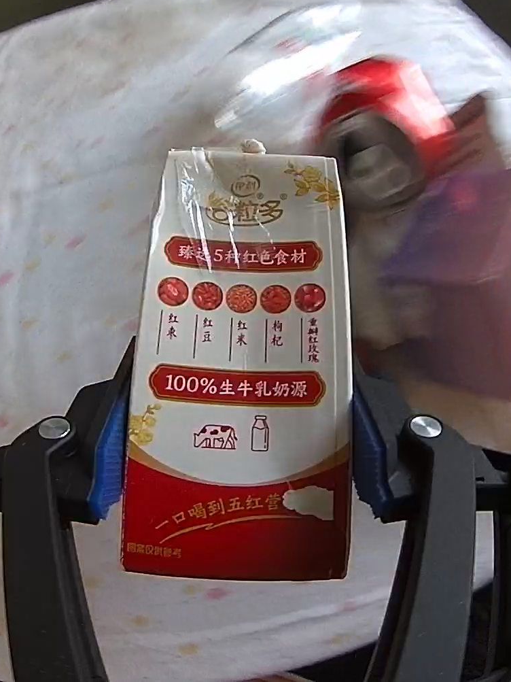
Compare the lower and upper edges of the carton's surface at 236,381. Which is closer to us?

lower

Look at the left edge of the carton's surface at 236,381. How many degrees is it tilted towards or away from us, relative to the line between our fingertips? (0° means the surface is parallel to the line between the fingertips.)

away by 2 degrees

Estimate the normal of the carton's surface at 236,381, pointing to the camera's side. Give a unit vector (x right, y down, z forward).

[0.02, -0.25, -0.97]

